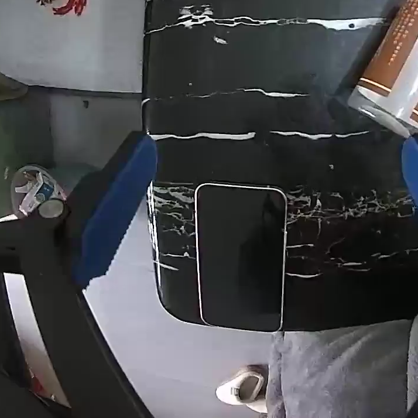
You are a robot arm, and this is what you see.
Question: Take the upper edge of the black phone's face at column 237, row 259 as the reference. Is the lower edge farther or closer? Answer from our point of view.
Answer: farther

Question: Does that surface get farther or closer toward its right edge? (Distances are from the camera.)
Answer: closer

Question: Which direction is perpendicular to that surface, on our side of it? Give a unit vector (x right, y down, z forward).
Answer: [-0.22, 0.33, -0.92]

